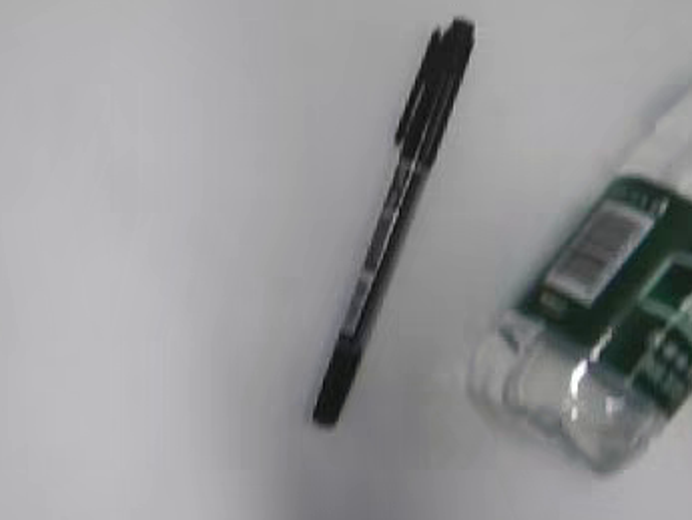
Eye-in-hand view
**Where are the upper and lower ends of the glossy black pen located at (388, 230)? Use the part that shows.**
(458, 17) and (324, 426)

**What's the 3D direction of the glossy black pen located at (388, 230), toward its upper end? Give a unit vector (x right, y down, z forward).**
[0.31, -0.95, 0.03]

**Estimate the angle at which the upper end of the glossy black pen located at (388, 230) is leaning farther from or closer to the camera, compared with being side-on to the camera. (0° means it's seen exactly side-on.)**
farther from the camera by 4 degrees

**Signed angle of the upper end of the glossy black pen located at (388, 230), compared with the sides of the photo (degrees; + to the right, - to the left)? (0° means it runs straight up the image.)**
18

